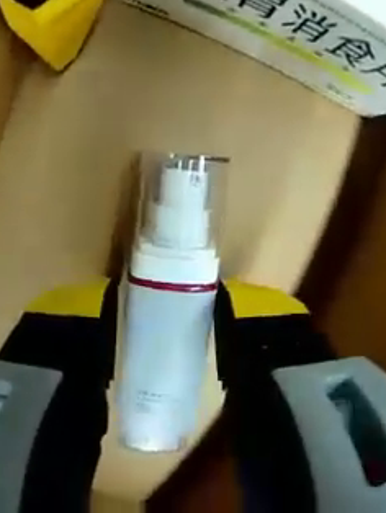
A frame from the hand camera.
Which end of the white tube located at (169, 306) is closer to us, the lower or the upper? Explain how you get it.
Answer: Ends: upper (180, 155); lower (154, 452)
Axis, lower to upper (right, down, forward): (0.07, -0.98, -0.21)
Result: upper
